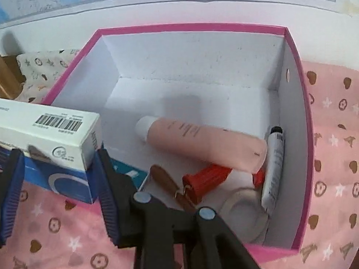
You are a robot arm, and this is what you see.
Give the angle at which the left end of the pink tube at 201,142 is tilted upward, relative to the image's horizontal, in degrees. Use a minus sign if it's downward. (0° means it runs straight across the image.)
14
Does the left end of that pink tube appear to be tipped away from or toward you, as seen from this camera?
away from me
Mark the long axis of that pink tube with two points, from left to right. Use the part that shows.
135,126 and 265,157
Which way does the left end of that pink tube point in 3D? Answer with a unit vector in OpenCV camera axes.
[-0.94, -0.23, 0.26]
